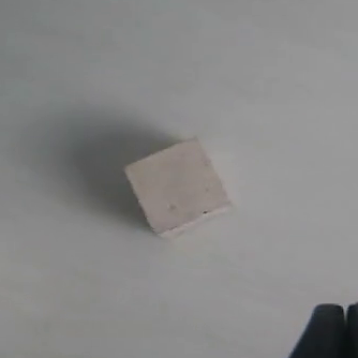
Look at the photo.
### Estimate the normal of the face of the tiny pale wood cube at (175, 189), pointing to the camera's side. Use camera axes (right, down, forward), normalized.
x=-0.17, y=-0.18, z=-0.97

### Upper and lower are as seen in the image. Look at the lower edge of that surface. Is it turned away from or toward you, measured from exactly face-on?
toward

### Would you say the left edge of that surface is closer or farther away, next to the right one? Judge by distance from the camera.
farther away

